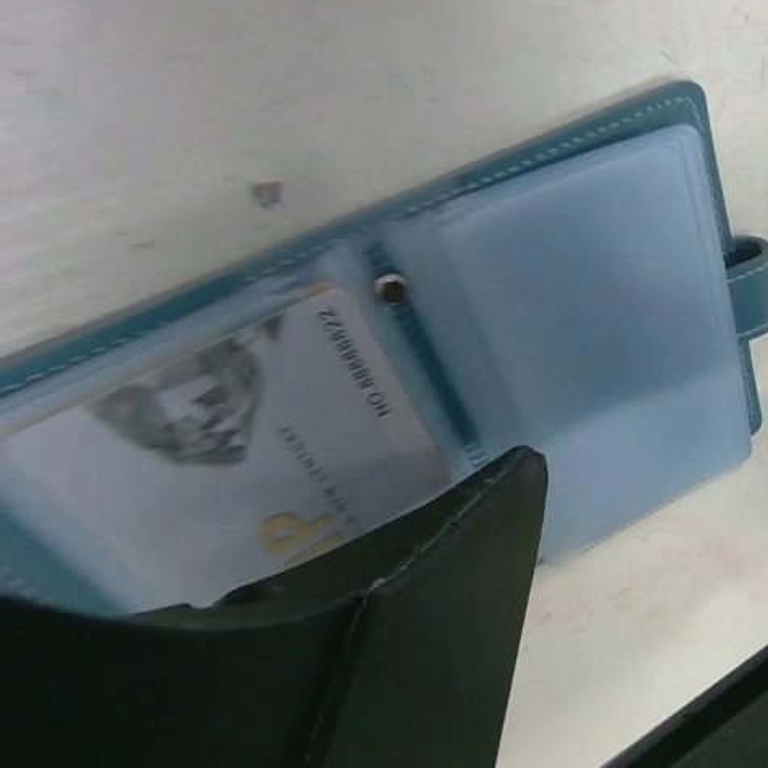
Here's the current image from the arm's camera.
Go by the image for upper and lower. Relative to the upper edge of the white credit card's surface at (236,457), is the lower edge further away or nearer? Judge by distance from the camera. Further away
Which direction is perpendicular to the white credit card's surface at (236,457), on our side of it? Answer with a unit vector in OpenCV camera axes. [0.19, 0.40, -0.89]
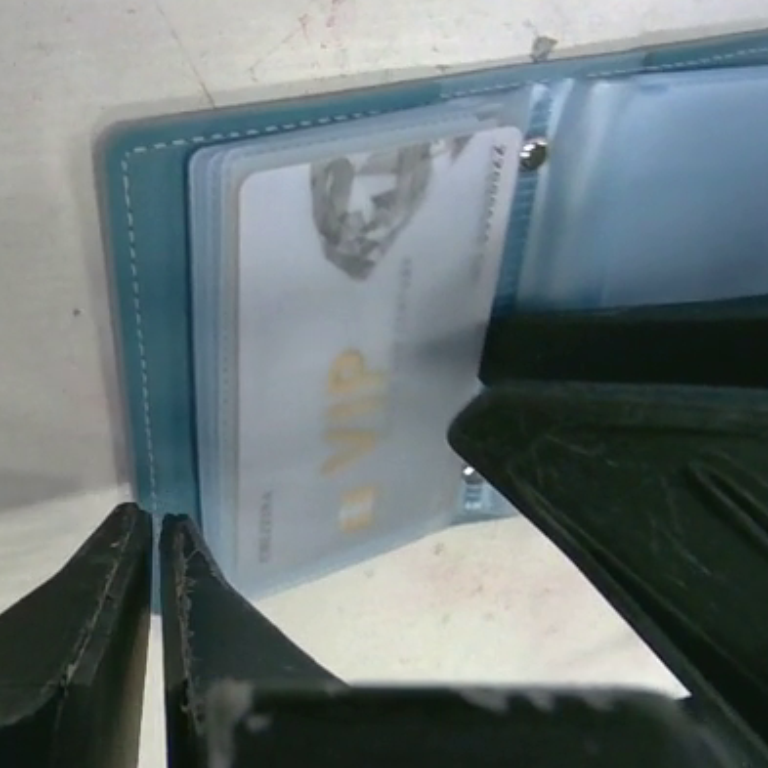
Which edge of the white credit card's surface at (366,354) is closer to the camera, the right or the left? Left
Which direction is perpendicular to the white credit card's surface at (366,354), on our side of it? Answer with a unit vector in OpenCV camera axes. [0.55, 0.46, -0.70]
